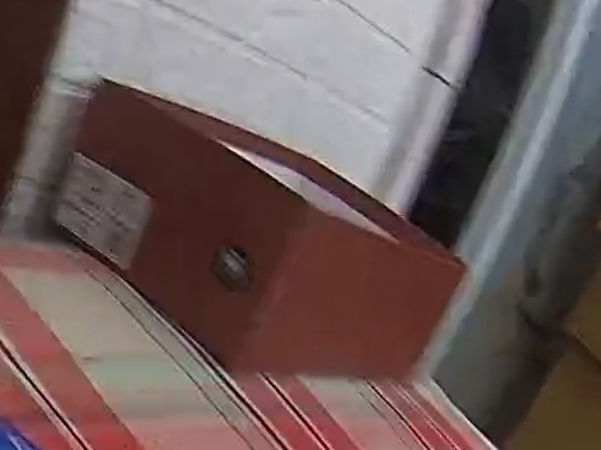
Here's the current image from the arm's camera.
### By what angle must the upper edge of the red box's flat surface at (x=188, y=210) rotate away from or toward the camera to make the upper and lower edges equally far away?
turn it toward the camera by 7°

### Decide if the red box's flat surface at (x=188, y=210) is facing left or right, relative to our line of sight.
left

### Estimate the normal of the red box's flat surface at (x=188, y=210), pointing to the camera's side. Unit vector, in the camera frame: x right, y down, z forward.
(-0.49, -0.11, -0.87)

